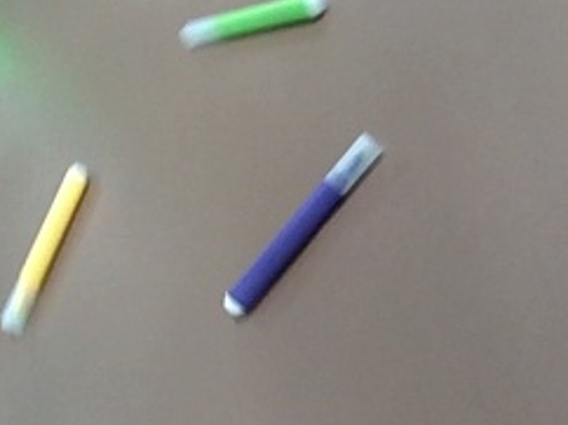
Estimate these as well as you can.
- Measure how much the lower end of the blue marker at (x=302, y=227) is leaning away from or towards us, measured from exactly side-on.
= Away by 2°
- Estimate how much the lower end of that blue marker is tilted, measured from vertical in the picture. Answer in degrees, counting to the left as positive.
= 39
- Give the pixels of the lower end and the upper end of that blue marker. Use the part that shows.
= (x=230, y=314) and (x=374, y=139)
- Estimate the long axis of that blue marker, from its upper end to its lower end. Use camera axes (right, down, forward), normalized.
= [-0.63, 0.77, 0.03]
